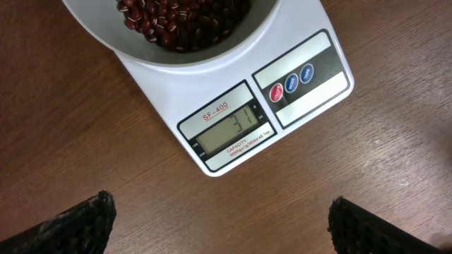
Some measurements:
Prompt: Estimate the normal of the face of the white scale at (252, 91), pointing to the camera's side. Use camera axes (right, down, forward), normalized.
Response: (0.09, 0.28, -0.96)

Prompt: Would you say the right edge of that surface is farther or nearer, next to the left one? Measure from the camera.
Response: farther

